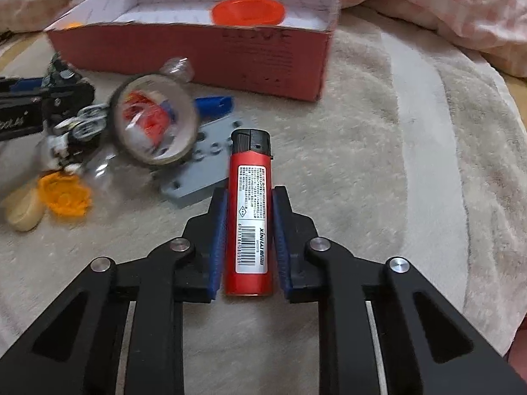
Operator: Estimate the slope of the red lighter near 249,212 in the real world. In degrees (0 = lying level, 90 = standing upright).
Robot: 12°
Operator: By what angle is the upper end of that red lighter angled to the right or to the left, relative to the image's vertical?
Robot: 0°
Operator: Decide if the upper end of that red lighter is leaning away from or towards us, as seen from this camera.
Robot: away from us
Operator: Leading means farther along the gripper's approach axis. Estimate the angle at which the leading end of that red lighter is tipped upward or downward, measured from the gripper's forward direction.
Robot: upward by 45°
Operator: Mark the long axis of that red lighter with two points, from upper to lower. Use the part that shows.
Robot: 249,129 and 250,295
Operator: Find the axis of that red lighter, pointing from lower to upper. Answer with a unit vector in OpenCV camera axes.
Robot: x=-0.02, y=-0.97, z=0.25
